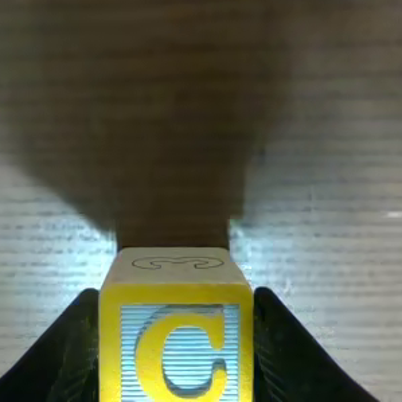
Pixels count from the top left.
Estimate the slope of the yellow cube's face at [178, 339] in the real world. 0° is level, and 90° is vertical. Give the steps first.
Normal (right, down, forward): x=0.09, y=0.14, z=-0.99
Up: x=0.08, y=0.46, z=-0.88
Result: 20°

